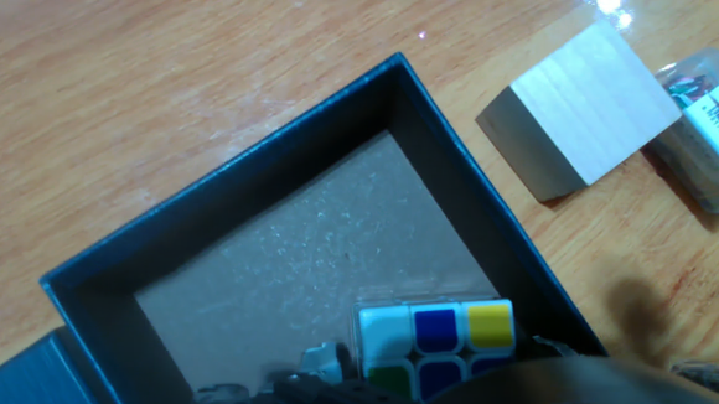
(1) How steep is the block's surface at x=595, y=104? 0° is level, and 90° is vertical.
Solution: 0 degrees
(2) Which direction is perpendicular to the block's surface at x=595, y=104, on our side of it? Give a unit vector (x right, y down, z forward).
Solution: [0.06, -0.13, -0.99]
